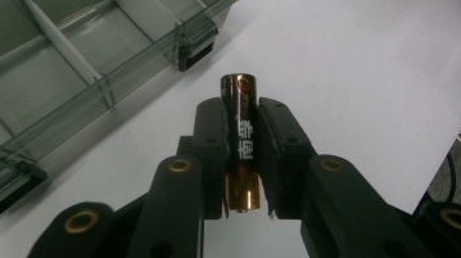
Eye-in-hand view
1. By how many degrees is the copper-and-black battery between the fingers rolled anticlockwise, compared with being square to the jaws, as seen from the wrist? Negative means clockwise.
1
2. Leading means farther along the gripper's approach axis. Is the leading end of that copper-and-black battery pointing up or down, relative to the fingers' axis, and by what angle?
up by 57 deg
